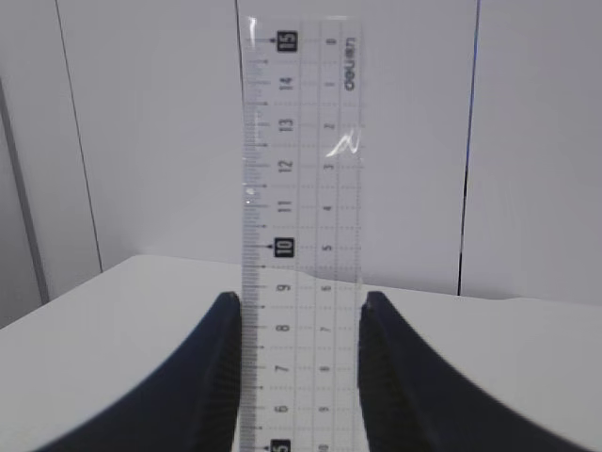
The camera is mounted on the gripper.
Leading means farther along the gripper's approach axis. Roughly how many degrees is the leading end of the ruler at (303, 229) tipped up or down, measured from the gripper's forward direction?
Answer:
Up by 70°.
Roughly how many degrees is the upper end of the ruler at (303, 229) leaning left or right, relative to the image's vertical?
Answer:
0°.
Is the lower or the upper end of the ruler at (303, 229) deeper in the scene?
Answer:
Lower.
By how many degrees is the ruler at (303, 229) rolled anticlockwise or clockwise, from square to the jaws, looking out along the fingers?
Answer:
0°.
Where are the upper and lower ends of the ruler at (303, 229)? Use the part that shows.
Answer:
(304, 18) and (303, 451)
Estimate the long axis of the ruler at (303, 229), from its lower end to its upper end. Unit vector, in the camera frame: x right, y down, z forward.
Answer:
(0.00, -0.99, -0.12)
